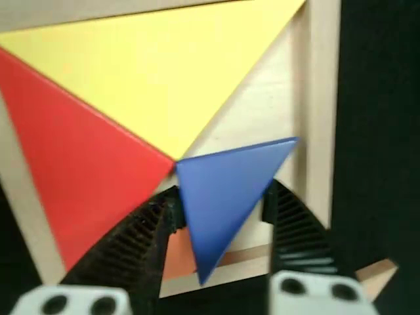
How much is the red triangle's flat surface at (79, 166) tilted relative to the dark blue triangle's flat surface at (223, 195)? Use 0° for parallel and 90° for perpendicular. 3°
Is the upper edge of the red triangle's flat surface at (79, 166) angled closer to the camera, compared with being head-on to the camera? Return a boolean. True
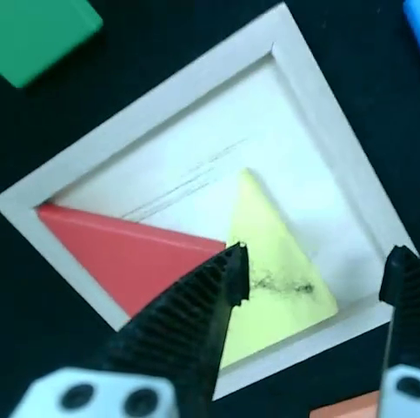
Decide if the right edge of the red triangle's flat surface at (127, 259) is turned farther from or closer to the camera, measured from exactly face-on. Closer
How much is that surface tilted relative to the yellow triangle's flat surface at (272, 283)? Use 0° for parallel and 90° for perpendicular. 4°
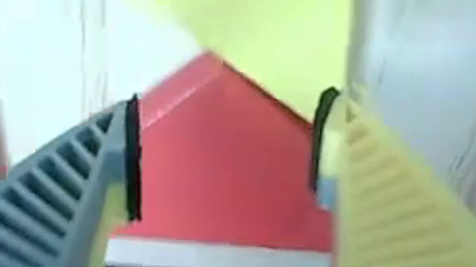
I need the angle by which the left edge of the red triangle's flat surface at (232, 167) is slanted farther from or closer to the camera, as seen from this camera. Farther by 1°
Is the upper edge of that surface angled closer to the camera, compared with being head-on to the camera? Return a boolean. True
